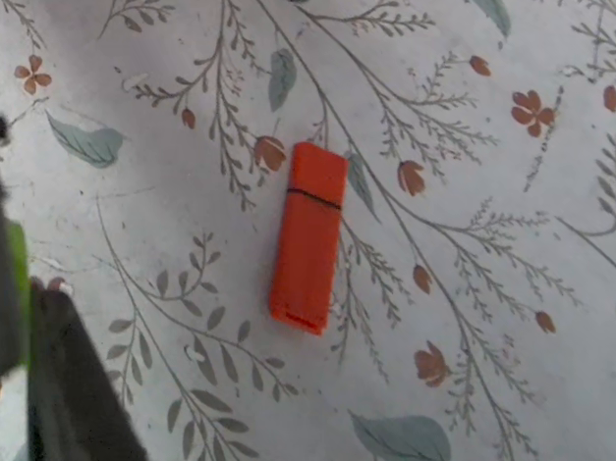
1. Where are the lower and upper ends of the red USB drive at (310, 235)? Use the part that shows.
(296, 327) and (323, 147)
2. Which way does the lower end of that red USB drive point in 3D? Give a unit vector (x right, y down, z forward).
(-0.22, 0.95, -0.20)
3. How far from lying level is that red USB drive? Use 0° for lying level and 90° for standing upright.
0°.
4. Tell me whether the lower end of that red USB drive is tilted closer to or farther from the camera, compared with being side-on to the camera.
Closer to the camera.
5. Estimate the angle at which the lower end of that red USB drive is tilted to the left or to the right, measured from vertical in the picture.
To the left by 9°.
